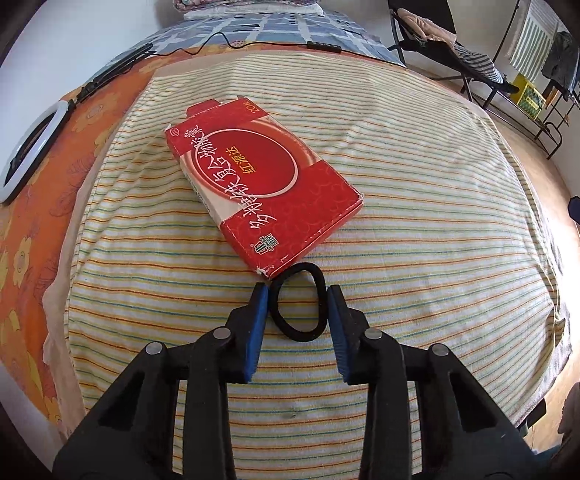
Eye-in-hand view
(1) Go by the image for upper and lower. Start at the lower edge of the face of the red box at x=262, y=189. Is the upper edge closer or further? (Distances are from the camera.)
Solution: further
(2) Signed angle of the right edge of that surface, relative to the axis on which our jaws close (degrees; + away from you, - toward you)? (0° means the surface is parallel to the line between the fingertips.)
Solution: 6
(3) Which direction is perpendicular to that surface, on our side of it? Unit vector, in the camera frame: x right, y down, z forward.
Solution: (0.09, -0.35, -0.93)
